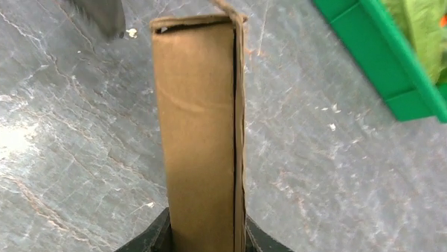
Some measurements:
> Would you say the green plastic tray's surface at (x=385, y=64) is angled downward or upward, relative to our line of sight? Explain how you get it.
Normal (right, down, forward): [-0.64, 0.70, -0.31]
Result: Down
